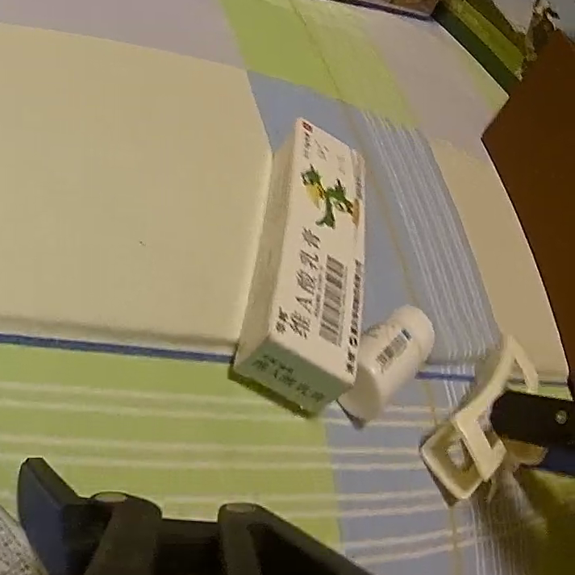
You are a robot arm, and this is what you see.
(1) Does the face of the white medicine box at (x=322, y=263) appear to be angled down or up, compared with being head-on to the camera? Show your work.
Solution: Normal (right, down, forward): x=0.53, y=-0.51, z=-0.68
Result: up
